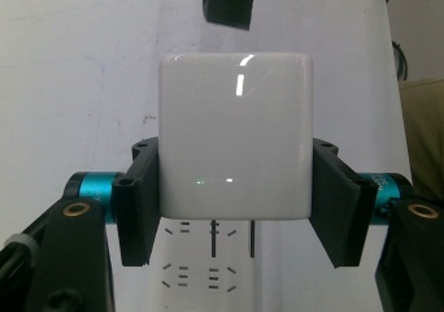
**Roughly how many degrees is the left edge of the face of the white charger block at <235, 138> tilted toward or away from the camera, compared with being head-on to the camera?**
3° toward.

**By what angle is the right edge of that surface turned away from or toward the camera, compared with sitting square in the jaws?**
3° toward.

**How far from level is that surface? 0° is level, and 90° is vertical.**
21°.

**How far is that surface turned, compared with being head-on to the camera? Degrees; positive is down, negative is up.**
0

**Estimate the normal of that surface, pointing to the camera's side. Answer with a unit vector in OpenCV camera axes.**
(0.01, 0.06, -1.00)

